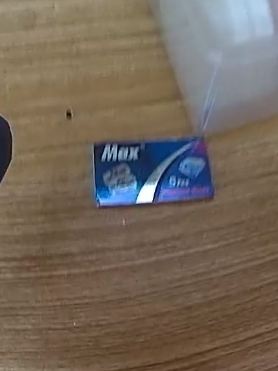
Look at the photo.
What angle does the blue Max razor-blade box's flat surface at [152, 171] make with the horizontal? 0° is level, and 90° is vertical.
3 degrees

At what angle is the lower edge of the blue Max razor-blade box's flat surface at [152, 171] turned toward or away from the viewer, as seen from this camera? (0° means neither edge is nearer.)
Toward by 16 degrees

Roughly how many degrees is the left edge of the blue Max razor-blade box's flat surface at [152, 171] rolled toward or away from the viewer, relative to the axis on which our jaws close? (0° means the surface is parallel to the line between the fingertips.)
Toward by 5 degrees

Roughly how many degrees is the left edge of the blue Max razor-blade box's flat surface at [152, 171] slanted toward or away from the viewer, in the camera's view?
Toward by 5 degrees

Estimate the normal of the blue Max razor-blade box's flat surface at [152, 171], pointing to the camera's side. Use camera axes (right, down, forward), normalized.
(0.05, -0.23, -0.97)

